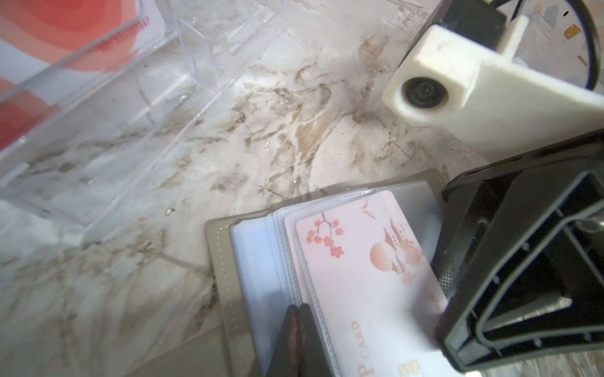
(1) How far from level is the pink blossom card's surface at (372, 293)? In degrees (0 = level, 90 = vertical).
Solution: 18°.
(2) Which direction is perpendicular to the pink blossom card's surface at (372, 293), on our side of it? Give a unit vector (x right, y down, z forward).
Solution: x=0.00, y=-0.37, z=-0.93
